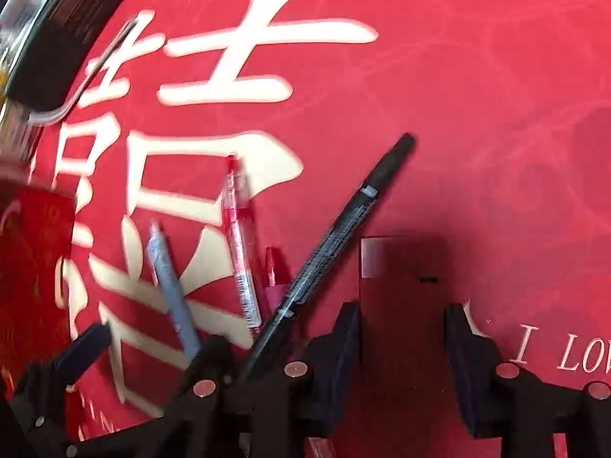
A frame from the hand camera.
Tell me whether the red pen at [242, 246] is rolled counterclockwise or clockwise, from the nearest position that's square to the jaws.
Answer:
Counterclockwise
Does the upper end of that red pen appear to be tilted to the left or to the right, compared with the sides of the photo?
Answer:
To the left
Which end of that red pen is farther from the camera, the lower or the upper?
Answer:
The upper end
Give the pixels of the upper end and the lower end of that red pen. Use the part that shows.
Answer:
[232, 155] and [261, 335]
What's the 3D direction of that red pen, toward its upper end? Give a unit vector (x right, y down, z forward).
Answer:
(-0.20, -0.95, 0.23)
